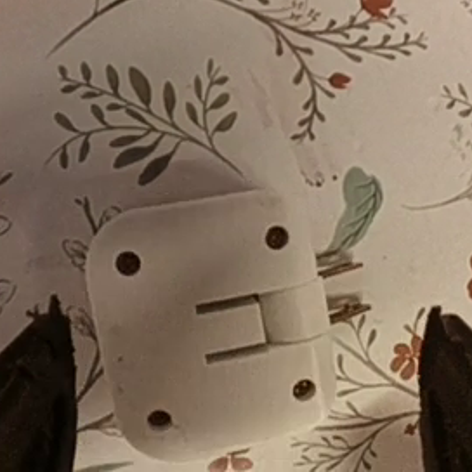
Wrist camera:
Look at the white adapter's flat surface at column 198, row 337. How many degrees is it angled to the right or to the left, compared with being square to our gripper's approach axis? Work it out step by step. Normal (right, down, forward): (0.16, 0.00, -0.99)
Fingers: (0.02, -0.69, 0.72)
Result: 15° to the right
